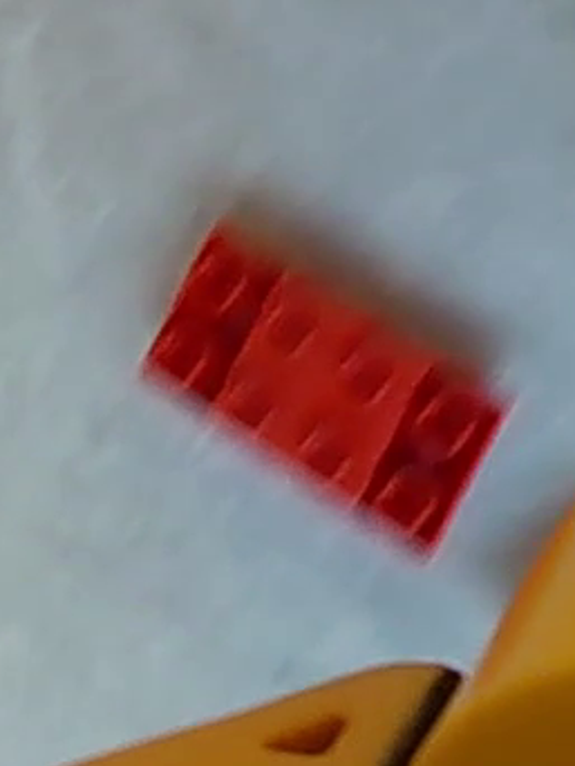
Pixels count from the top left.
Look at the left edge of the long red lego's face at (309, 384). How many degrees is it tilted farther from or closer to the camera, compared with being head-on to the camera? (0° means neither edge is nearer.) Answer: Farther by 17 degrees.
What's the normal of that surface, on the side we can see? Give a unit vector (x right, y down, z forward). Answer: x=-0.31, y=0.01, z=-0.95
